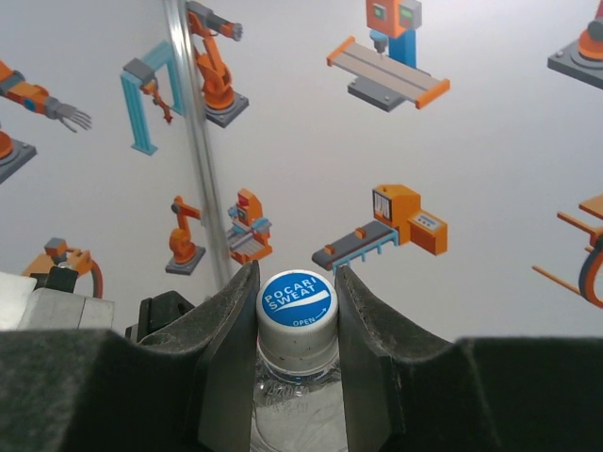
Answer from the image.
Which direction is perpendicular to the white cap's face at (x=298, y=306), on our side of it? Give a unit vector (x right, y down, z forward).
[-0.02, -0.72, -0.69]
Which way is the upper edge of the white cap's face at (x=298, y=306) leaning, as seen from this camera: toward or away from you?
Away from me.
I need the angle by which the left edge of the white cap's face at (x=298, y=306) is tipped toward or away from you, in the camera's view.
2° away from me.
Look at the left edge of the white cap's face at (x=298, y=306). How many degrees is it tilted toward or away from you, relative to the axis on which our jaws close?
1° away from me.
